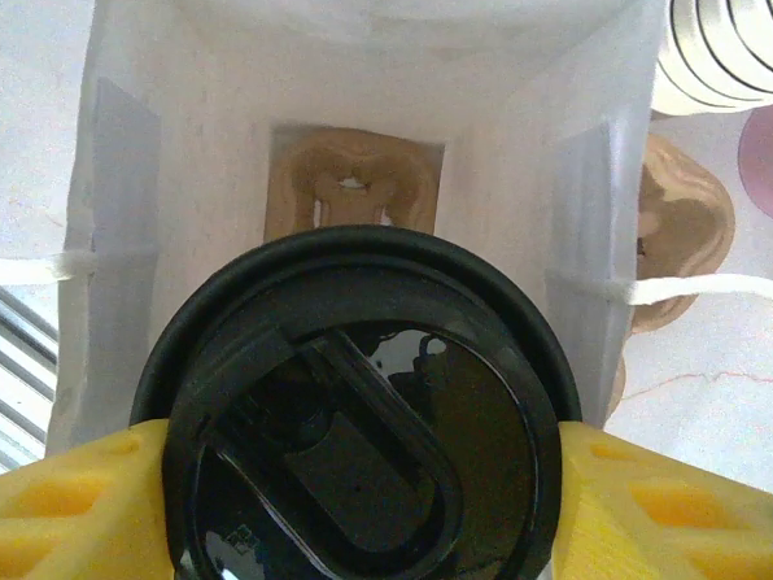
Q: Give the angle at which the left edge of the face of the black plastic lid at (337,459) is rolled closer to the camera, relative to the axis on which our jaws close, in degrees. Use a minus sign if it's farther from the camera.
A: 5
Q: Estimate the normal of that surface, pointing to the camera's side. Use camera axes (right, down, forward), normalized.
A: (0.14, 0.05, -0.99)
